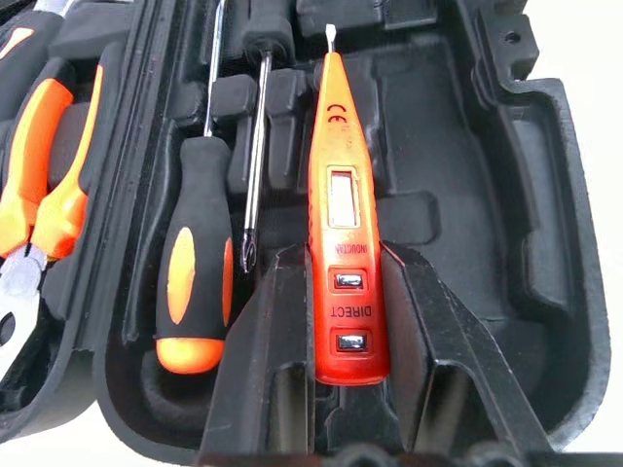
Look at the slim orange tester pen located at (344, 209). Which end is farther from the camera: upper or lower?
the upper end

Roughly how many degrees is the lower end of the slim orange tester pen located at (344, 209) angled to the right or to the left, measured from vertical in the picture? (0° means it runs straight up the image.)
4 degrees to the right

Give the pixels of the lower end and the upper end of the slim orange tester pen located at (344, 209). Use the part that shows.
(357, 385) and (329, 24)

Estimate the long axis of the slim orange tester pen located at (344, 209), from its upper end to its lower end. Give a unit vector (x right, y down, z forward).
(0.03, 0.90, -0.44)

